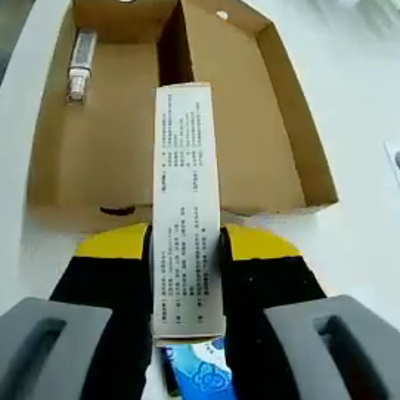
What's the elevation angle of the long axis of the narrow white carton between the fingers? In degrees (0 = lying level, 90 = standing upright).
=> 2°
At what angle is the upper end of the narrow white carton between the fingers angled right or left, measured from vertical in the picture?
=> 0°
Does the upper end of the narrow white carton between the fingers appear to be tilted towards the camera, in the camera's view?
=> no
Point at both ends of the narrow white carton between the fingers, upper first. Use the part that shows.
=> x=186, y=84 and x=185, y=342
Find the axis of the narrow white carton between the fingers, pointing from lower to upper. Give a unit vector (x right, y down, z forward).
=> x=-0.02, y=-0.95, z=0.30
